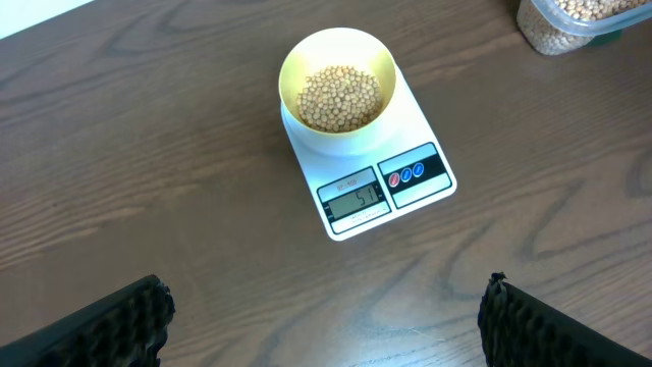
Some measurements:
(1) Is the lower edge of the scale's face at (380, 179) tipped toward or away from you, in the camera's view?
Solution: Toward me
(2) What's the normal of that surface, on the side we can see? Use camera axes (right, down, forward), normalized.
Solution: (-0.05, -0.17, -0.98)
